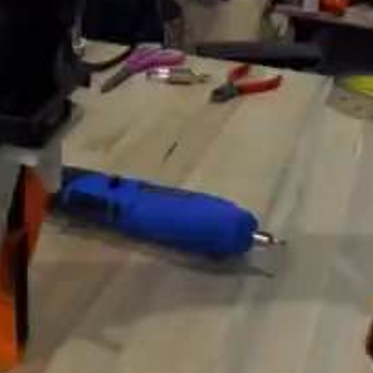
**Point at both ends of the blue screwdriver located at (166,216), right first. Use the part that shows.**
(283,245) and (54,188)

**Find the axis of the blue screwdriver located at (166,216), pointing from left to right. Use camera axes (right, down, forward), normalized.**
[0.94, 0.22, -0.27]

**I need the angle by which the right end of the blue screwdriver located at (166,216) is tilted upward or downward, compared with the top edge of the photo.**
14 degrees down

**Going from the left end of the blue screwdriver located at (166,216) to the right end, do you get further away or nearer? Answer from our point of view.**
Nearer

